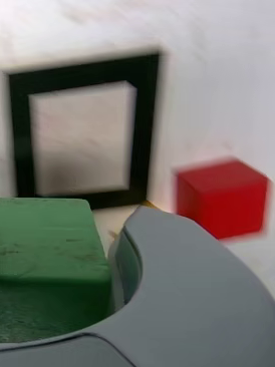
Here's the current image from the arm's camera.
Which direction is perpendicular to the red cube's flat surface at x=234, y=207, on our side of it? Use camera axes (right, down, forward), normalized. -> [0.39, 0.37, -0.84]
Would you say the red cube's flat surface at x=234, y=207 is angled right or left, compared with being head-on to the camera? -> Right.
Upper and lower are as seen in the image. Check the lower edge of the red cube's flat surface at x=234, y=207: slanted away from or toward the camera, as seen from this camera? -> Away.
